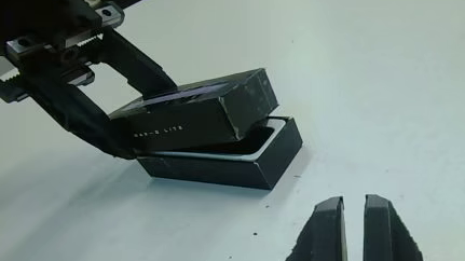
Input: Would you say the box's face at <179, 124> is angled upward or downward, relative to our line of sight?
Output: Down
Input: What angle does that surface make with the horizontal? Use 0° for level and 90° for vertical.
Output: 72 degrees
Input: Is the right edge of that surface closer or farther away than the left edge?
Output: Closer
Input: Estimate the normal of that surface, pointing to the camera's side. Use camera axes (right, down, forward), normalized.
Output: (-0.60, 0.32, -0.74)
